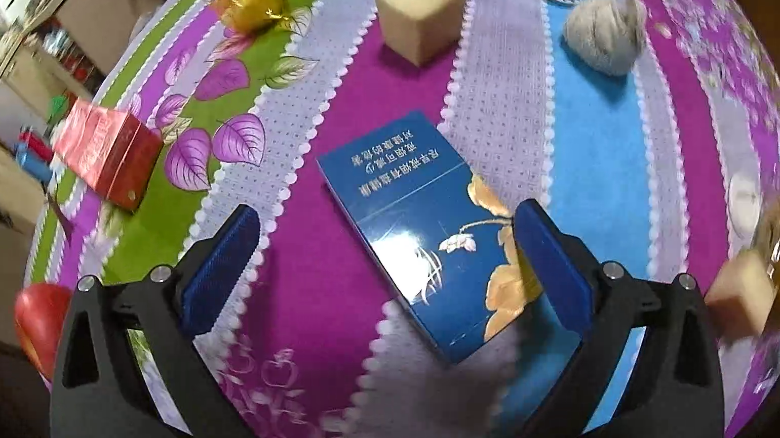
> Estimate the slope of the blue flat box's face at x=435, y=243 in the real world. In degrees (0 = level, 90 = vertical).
7°
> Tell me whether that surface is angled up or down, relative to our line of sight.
up
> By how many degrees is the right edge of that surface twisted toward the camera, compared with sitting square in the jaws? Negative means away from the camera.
3
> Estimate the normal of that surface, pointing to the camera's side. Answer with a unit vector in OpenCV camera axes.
[-0.04, -0.33, -0.94]
